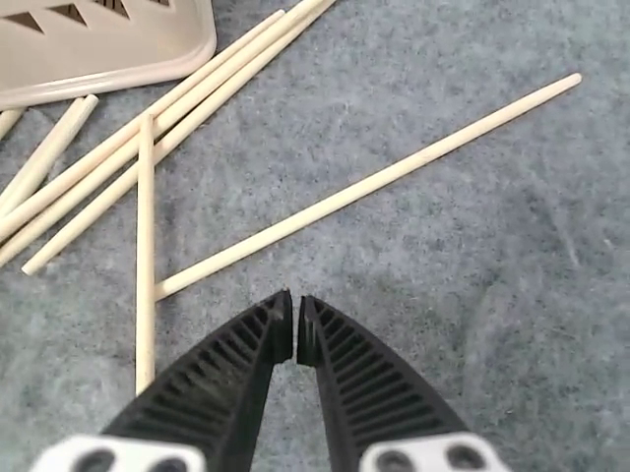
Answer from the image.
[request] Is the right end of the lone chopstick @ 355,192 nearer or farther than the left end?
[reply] farther
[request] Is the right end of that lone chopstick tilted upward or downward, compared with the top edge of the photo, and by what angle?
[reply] 27° up
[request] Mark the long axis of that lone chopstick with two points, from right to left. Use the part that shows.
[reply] 581,76 and 154,295
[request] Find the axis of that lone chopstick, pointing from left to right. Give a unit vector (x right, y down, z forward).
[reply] [0.88, -0.46, 0.14]
